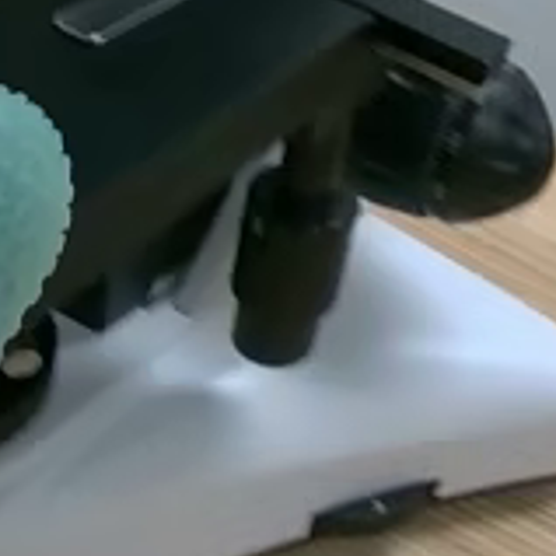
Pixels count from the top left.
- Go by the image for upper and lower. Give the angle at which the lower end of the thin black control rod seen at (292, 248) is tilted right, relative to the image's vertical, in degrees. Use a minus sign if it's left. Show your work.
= Ends: lower (267, 366); upper (317, 132)
Result: -12
